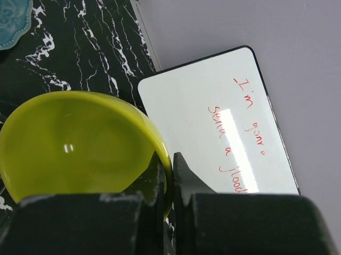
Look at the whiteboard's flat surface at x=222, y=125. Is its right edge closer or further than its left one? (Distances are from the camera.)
further
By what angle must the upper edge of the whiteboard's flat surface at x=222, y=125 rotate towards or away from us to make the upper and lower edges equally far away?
turn it 2 degrees towards us
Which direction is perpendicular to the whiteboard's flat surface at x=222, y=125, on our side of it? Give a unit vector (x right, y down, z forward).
(0.26, -0.02, -0.97)
